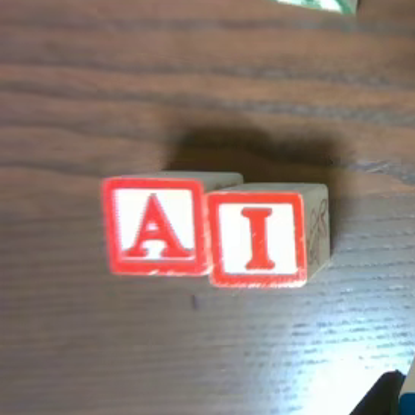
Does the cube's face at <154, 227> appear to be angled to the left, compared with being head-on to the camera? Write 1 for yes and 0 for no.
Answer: 1
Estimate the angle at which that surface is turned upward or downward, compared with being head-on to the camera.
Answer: 11° down.
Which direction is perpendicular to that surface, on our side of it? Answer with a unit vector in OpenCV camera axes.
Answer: (-0.44, 0.12, -0.89)
